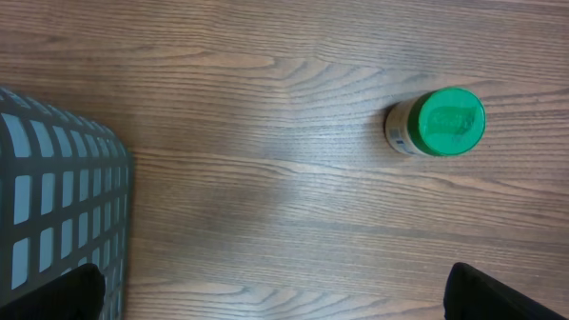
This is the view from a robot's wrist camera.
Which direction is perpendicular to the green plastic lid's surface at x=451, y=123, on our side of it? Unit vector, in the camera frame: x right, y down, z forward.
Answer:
[0.06, 0.07, -1.00]
